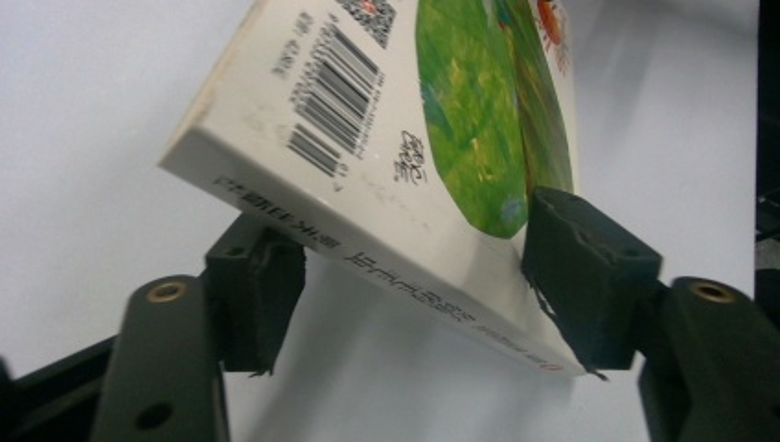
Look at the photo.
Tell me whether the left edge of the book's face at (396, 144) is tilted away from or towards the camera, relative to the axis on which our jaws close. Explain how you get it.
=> Normal (right, down, forward): x=0.65, y=-0.19, z=-0.74
Line between the fingertips: x=1.00, y=0.00, z=0.00
Result: towards the camera
